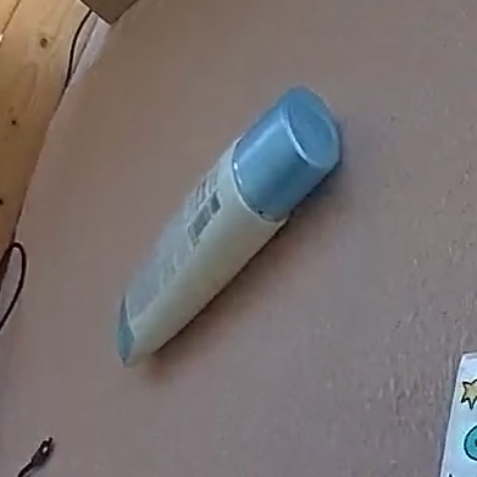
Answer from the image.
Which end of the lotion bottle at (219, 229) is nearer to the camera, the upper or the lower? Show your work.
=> Ends: upper (330, 107); lower (118, 358)
Axis, lower to upper (right, down, forward): [0.54, -0.59, -0.60]
Result: upper
